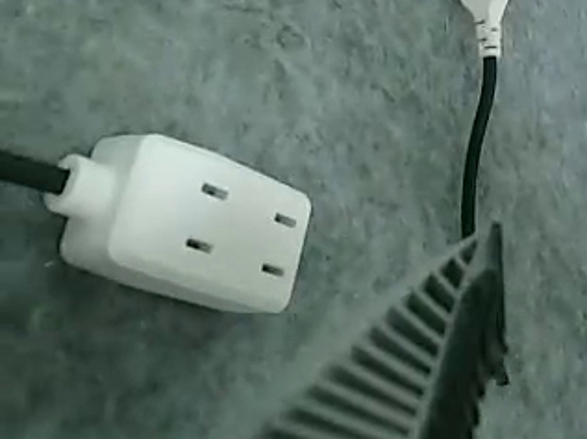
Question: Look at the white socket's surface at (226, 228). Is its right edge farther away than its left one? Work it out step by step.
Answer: Normal (right, down, forward): x=0.73, y=-0.08, z=-0.68
Result: yes

